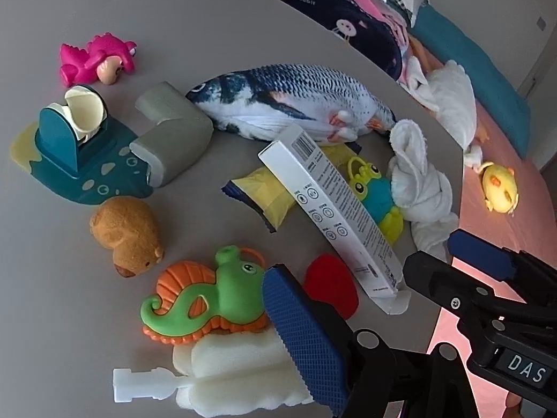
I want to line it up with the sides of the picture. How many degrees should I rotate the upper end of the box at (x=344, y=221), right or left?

Turn it 37 degrees right

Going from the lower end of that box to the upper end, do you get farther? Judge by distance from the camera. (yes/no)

No

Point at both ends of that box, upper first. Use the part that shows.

(x=274, y=137) and (x=404, y=311)

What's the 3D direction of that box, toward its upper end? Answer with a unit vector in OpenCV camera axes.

x=-0.65, y=-0.73, z=-0.20

